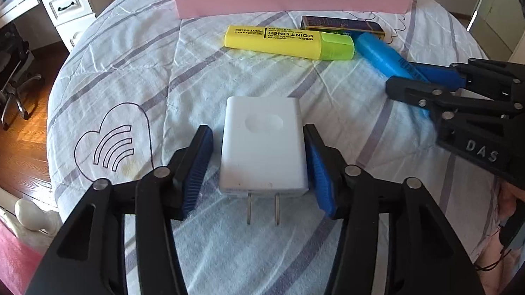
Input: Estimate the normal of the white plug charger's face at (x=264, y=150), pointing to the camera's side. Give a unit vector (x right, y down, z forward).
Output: x=0.03, y=-0.39, z=-0.92
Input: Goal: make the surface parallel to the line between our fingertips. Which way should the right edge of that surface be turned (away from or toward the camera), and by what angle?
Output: Turn it 1° away from the camera.
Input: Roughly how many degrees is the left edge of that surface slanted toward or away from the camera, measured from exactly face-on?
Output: 2° toward.
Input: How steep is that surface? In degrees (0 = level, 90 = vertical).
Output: 1°.
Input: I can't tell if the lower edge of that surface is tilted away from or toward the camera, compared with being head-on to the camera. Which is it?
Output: Toward.
